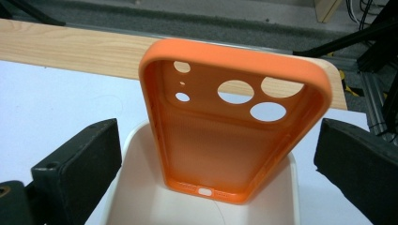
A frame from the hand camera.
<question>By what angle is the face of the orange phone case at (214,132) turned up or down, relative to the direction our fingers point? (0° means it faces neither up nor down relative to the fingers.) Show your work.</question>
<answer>Normal (right, down, forward): [-0.20, 0.74, -0.64]
Fingers: [-0.01, -0.30, 0.96]
Result: Down by 32°.</answer>
